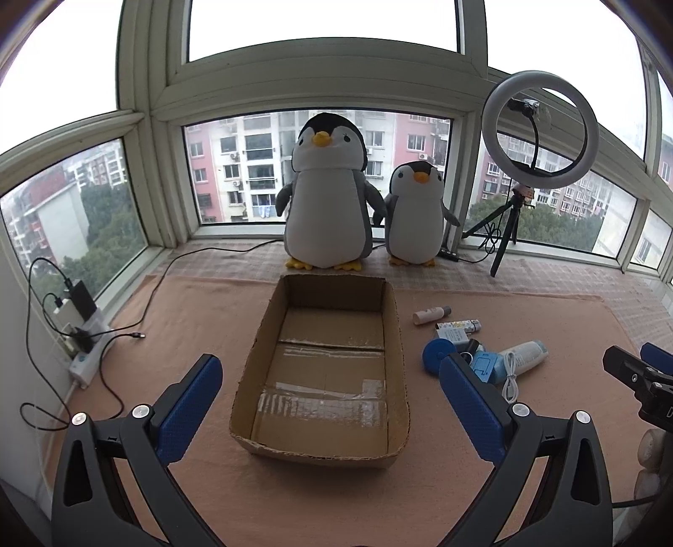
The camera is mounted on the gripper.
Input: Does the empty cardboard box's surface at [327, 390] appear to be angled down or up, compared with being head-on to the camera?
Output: Up.
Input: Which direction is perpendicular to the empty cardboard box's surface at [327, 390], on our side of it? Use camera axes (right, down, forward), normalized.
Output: (0.01, -0.81, -0.59)
